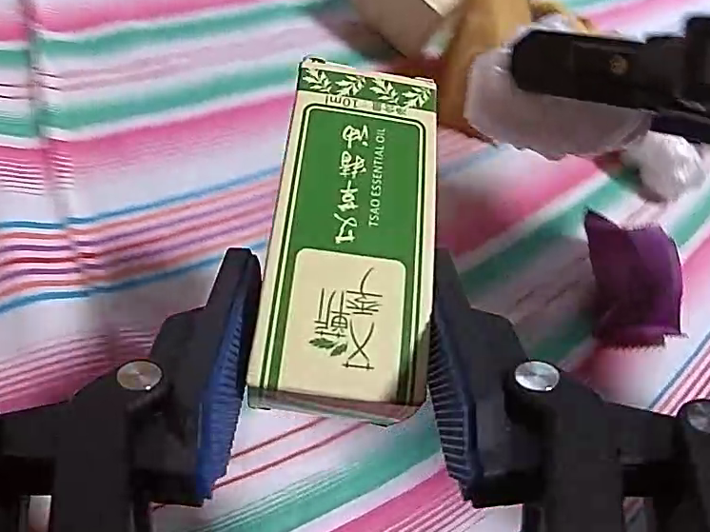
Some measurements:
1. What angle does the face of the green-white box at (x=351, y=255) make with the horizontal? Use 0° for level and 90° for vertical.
13 degrees
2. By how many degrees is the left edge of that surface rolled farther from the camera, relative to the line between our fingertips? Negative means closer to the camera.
-4
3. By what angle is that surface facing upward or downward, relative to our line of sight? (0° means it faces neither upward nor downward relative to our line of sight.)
upward by 19 degrees
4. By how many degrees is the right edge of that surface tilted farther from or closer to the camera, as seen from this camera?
farther from the camera by 7 degrees
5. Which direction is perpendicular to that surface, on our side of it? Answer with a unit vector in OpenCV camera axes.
x=0.12, y=-0.31, z=-0.94
